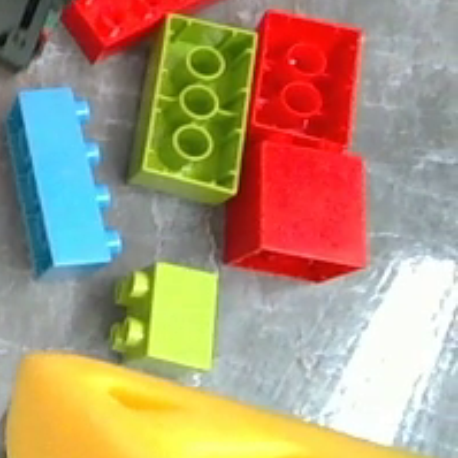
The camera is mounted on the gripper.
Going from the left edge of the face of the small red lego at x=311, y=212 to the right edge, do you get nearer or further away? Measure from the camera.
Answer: Further away
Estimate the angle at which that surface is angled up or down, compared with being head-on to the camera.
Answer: Up by 15 degrees
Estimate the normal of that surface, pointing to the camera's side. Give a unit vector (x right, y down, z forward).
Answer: x=0.35, y=-0.22, z=-0.91
